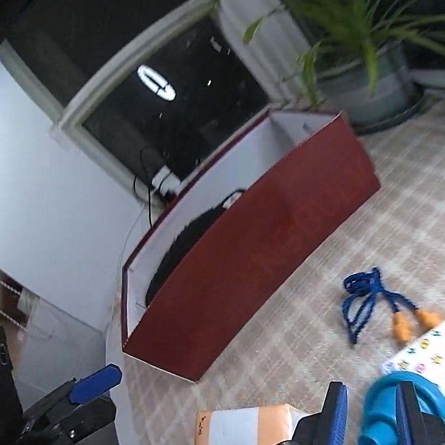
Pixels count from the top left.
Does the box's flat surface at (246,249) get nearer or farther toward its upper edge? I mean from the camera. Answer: nearer
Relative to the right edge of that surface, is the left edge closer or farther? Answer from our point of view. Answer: closer
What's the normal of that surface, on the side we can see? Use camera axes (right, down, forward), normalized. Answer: (0.25, 0.33, -0.91)
